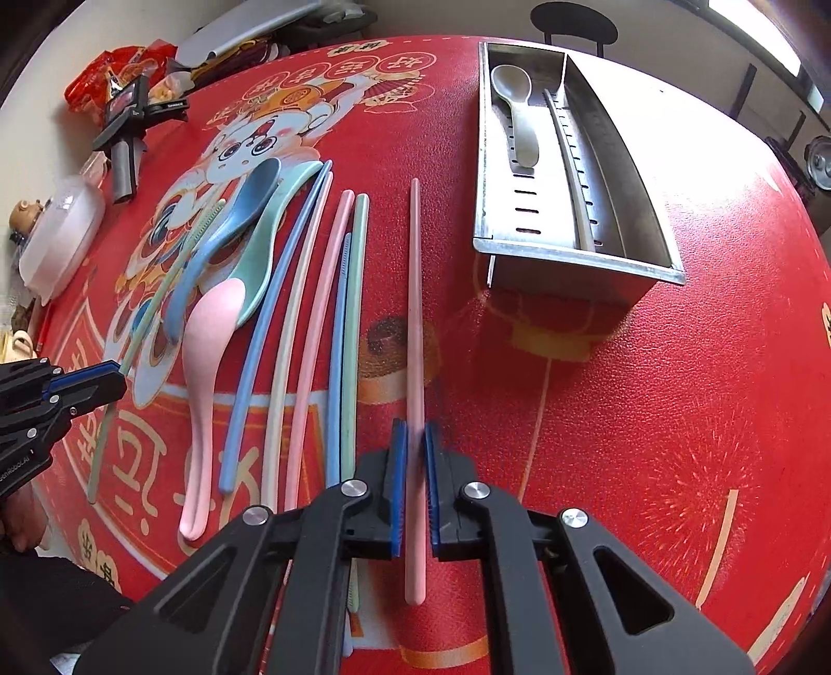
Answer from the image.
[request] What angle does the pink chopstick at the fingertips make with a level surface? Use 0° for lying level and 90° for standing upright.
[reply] 4 deg
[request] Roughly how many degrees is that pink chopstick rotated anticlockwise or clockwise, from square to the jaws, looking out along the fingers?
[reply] 0 deg
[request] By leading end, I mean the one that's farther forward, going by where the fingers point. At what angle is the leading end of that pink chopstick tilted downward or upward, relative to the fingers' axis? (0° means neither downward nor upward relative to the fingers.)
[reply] up by 52 deg
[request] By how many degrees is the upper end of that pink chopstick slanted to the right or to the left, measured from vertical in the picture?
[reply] 0 deg
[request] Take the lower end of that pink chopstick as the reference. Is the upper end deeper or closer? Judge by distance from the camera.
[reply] deeper
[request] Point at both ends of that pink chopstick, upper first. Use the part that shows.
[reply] [415, 178] and [414, 604]
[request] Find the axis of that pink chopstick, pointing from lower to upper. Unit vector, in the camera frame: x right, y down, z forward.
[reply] [0.00, -0.91, 0.42]
